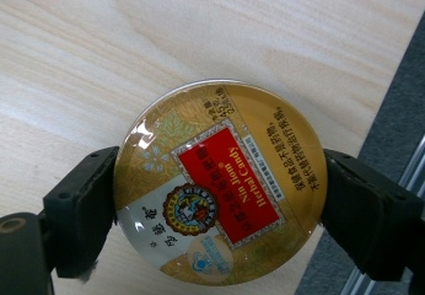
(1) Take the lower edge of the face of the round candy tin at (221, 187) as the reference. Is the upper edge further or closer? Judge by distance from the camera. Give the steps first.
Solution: Normal (right, down, forward): [0.12, 0.18, -0.98]
Result: Closer.
